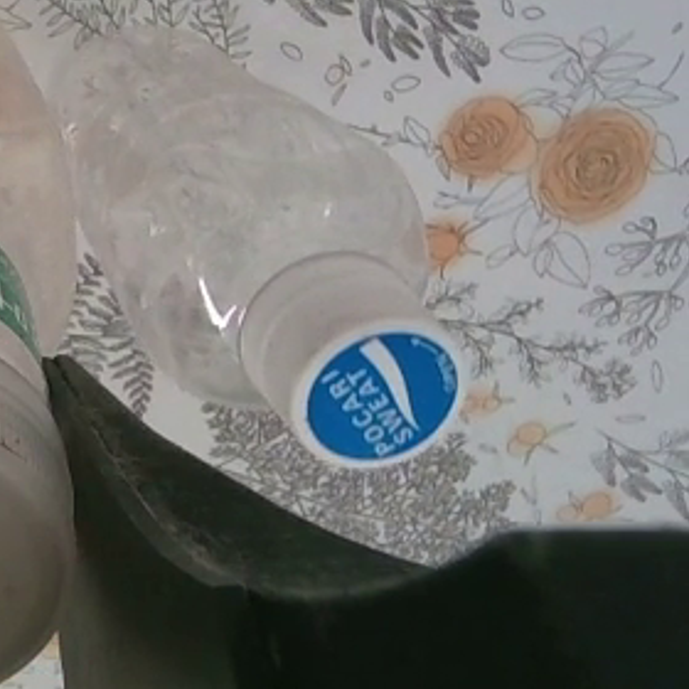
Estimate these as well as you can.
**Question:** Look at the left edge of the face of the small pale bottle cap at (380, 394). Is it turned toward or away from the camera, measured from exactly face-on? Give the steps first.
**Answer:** Normal (right, down, forward): (0.39, 0.47, -0.79)
Result: toward the camera

